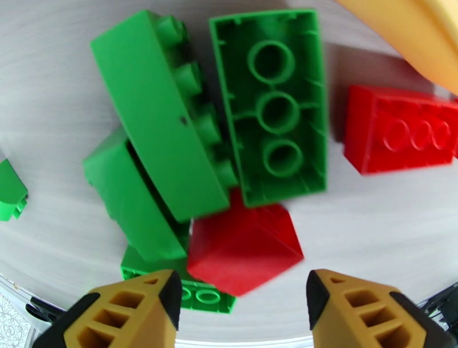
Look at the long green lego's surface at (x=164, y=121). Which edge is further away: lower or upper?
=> lower
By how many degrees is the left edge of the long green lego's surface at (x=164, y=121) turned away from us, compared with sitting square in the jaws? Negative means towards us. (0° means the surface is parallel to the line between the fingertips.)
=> -2
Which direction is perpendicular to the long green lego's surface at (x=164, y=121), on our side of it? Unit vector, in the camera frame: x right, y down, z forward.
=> [0.01, 0.48, -0.88]
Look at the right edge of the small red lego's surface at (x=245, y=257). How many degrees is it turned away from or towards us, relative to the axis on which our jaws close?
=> 3 deg away
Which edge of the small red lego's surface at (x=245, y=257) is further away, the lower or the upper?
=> lower
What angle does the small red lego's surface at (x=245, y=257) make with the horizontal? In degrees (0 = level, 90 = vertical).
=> 1 deg
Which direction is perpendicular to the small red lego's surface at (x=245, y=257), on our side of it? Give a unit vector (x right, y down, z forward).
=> [0.03, 0.46, -0.88]
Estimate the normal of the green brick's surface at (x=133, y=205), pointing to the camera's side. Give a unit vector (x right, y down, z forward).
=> [0.02, 0.47, -0.88]
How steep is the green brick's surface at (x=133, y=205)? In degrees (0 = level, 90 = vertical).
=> 1 deg
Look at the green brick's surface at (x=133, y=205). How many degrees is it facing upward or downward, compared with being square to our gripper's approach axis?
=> 1 deg up
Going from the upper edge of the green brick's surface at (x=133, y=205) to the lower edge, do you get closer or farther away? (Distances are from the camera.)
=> farther away
